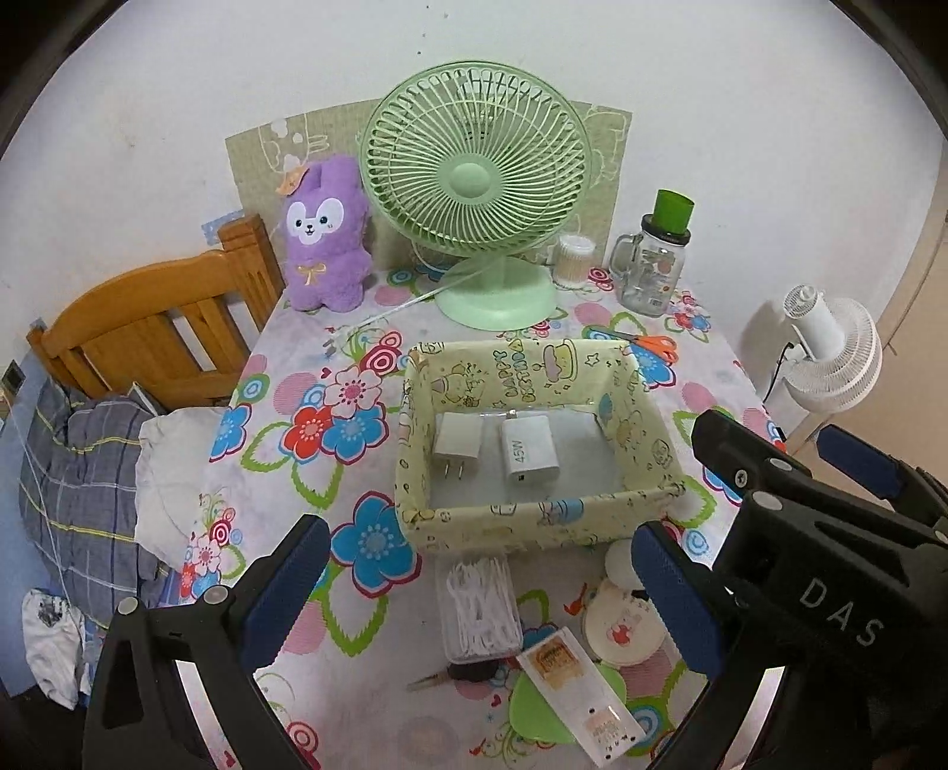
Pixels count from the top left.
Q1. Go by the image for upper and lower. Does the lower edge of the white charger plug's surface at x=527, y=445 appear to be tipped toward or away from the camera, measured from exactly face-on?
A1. toward

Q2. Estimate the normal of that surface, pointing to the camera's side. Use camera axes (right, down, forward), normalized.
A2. [-0.04, -0.68, -0.73]

